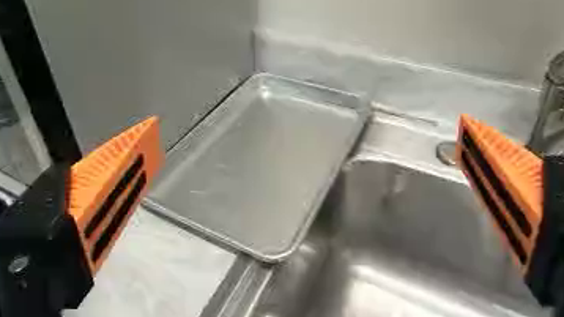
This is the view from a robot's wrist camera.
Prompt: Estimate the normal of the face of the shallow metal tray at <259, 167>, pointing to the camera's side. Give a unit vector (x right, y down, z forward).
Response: x=-0.06, y=-0.71, z=-0.71

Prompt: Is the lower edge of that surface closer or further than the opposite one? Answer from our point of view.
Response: closer

